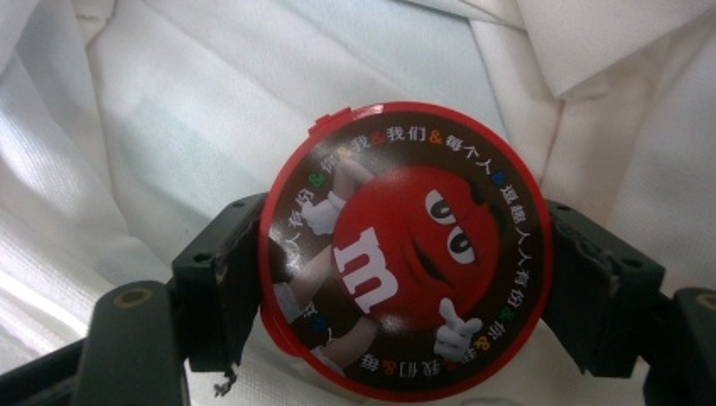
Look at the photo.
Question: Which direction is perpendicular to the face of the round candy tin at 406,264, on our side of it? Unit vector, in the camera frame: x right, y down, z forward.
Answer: (0.02, -0.01, -1.00)

